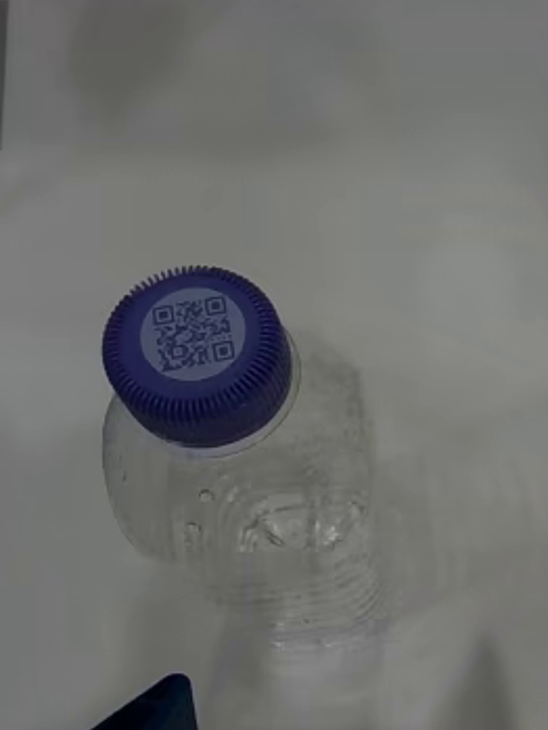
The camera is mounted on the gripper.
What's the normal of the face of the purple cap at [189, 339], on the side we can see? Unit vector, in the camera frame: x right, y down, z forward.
(-0.12, -0.44, -0.89)
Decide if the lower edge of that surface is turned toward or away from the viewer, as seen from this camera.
Toward
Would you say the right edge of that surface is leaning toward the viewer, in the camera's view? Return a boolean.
True
